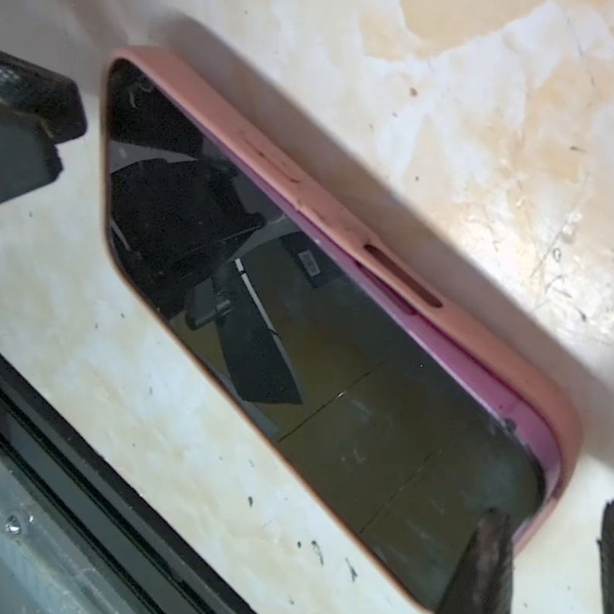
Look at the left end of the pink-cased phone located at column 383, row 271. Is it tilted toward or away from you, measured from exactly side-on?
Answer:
Away
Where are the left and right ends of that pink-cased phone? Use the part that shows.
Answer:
column 130, row 39 and column 587, row 458
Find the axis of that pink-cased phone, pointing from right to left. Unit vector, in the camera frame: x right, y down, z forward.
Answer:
x=-0.63, y=-0.64, z=0.45
